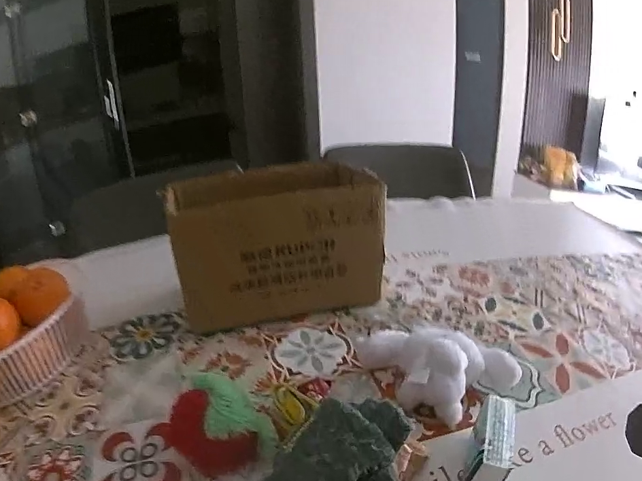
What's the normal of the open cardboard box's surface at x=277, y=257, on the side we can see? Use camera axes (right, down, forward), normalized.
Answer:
[0.27, 0.37, -0.89]
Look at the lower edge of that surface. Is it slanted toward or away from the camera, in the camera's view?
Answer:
away from the camera
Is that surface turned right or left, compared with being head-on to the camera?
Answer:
right
